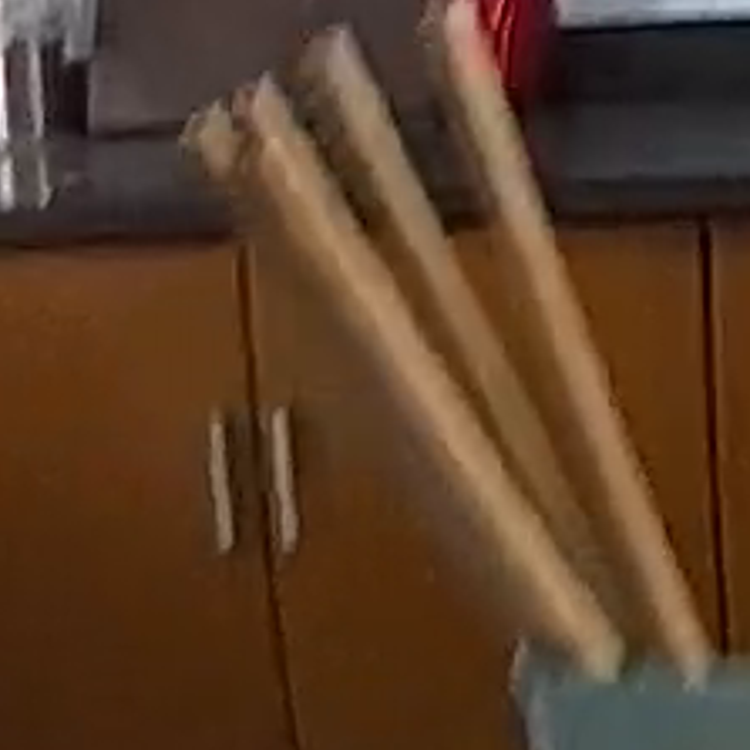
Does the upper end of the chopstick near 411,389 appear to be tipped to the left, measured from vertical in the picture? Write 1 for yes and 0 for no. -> 1
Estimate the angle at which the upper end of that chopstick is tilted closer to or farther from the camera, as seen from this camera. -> Closer by 18°.
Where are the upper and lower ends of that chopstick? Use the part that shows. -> 238,91 and 596,681
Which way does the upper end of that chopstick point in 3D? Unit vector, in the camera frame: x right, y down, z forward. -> (-0.52, -0.81, -0.29)
